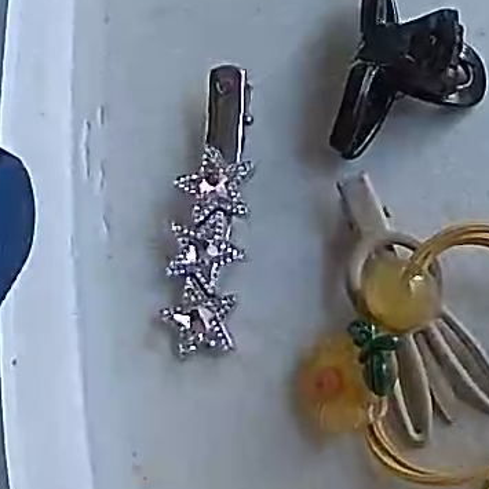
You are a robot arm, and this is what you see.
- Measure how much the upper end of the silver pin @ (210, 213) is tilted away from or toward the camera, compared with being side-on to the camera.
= Away by 7 degrees.
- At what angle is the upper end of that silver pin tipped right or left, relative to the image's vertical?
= Right by 11 degrees.
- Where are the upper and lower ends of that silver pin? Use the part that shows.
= (239, 67) and (184, 359)
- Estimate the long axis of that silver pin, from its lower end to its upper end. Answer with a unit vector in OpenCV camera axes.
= [0.18, -0.98, 0.10]
